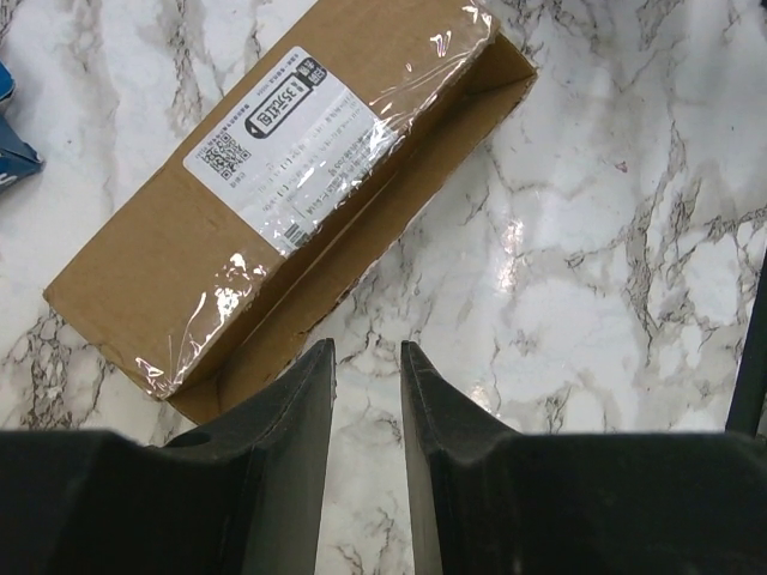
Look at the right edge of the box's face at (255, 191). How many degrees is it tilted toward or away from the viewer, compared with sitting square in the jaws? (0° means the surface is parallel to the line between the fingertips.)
away by 4 deg
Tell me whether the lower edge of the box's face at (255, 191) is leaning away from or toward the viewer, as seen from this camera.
toward
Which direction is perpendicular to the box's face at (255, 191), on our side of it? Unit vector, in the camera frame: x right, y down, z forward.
[0.07, -0.07, -1.00]
